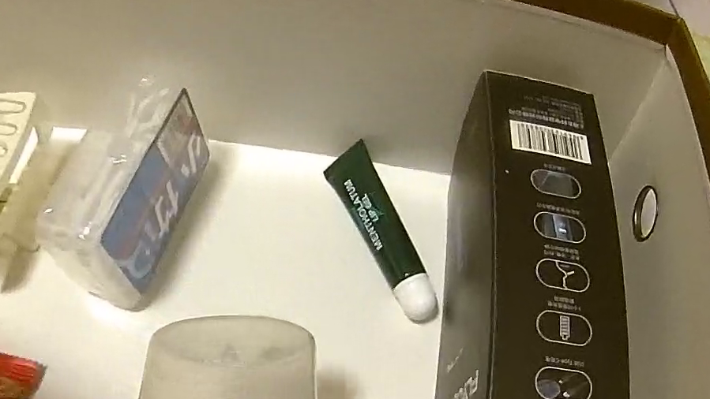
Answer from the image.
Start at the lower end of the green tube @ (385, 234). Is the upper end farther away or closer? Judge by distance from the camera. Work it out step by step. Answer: Ends: upper (337, 151); lower (429, 319)
Axis, lower to upper (right, down, forward): [-0.42, -0.77, 0.48]
Result: farther away
